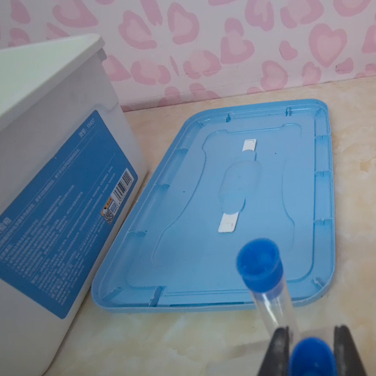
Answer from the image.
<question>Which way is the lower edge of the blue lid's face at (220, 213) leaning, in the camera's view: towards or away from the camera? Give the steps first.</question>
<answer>Normal (right, down, forward): x=-0.38, y=-0.71, z=-0.59
Result: towards</answer>
